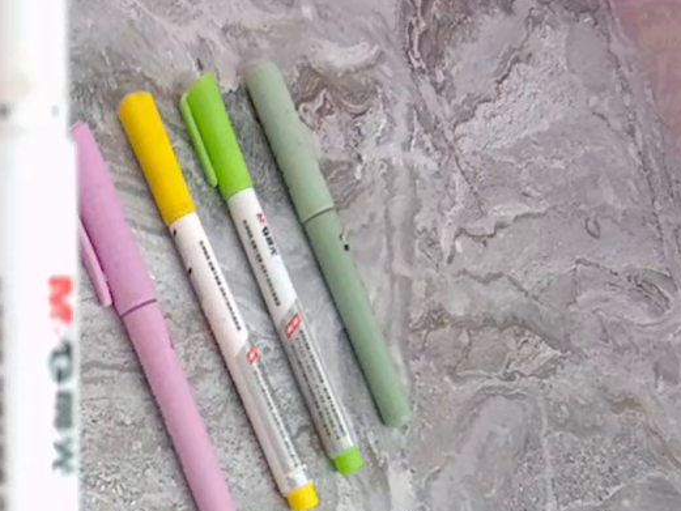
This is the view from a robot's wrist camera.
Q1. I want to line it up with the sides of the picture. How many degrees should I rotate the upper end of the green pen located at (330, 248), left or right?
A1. Turn it right by 21 degrees

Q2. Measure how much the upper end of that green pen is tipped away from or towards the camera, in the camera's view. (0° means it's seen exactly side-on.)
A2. Away by 6 degrees

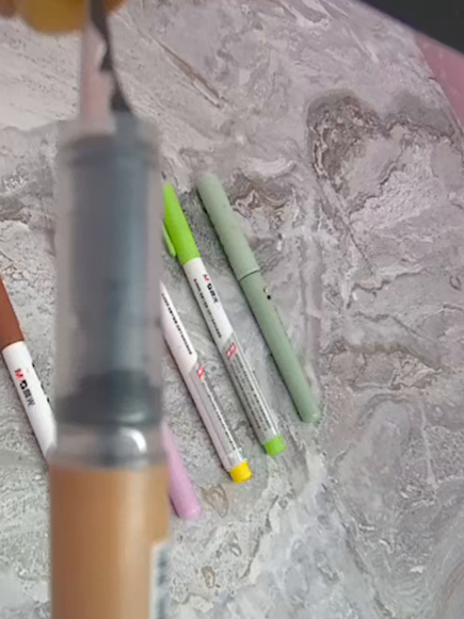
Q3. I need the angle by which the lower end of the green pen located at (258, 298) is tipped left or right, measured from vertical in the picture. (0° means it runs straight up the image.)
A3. Right by 24 degrees

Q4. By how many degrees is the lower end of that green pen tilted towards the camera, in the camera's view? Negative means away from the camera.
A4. 8

